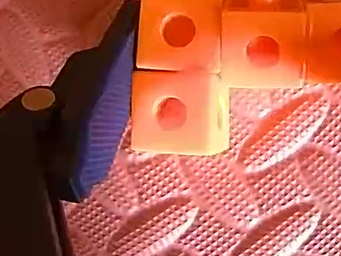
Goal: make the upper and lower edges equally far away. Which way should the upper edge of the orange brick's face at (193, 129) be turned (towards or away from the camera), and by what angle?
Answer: turn it away from the camera by 23°
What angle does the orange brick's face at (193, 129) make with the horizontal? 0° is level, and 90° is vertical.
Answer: 23°
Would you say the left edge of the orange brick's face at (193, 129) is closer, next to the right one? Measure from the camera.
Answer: no
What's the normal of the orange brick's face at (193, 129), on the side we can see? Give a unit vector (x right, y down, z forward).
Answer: [-0.19, 0.38, -0.90]
